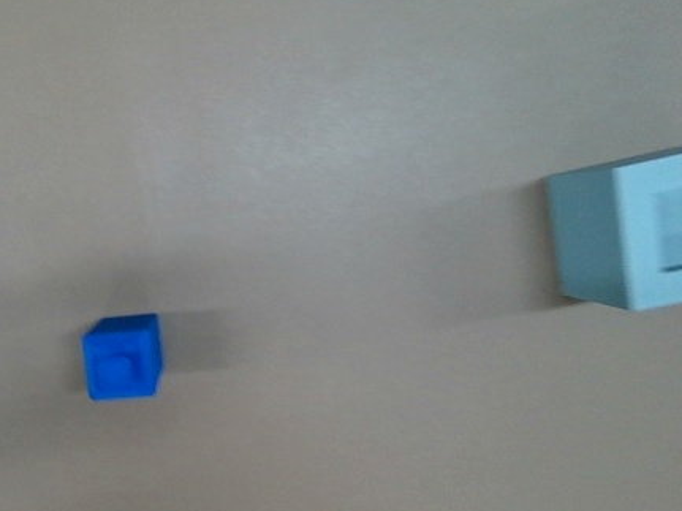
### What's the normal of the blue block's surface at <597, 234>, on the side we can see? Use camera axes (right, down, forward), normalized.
[-0.97, 0.17, -0.19]

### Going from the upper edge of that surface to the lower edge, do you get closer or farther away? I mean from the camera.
farther away

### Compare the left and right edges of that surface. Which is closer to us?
right

